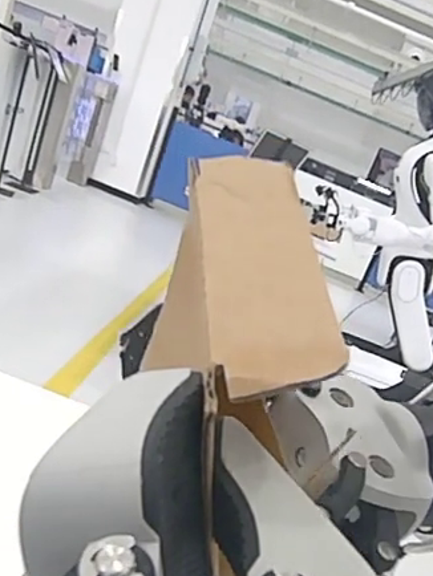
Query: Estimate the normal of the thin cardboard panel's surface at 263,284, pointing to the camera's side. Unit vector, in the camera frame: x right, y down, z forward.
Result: (0.15, -0.68, -0.71)
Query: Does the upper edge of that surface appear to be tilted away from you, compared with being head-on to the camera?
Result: Yes
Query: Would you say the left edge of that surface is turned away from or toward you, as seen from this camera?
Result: Toward
